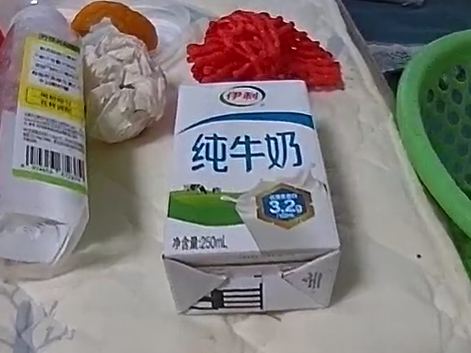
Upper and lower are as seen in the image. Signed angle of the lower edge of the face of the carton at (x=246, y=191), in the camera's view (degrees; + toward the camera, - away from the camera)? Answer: 44
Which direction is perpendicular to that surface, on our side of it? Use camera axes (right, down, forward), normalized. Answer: x=-0.04, y=-0.72, z=-0.69
